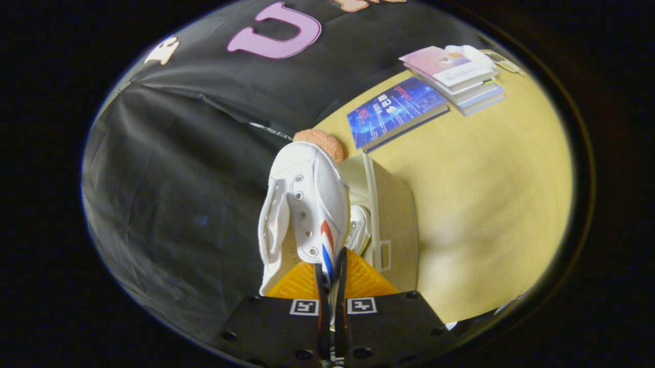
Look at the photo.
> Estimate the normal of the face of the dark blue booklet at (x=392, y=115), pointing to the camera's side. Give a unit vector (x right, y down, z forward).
x=-0.72, y=-0.26, z=-0.65
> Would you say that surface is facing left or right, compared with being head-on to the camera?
Left.
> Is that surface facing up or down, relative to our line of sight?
Up.
